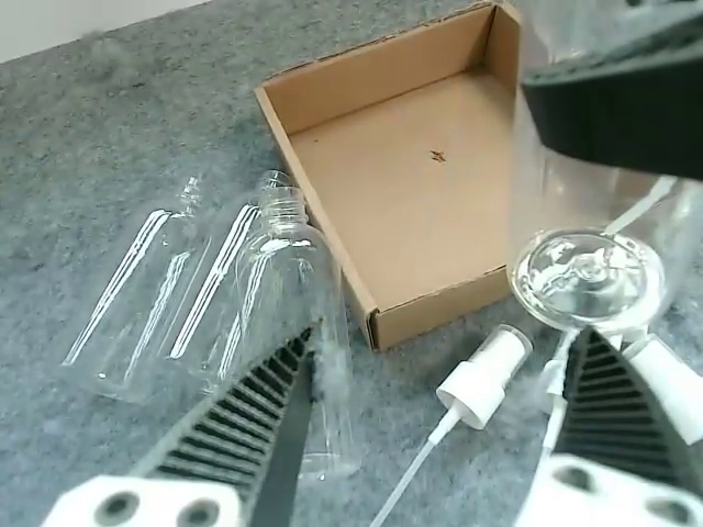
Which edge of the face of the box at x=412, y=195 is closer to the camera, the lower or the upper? The lower edge
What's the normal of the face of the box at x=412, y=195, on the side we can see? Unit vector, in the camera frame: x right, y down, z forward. [-0.09, -0.51, -0.86]
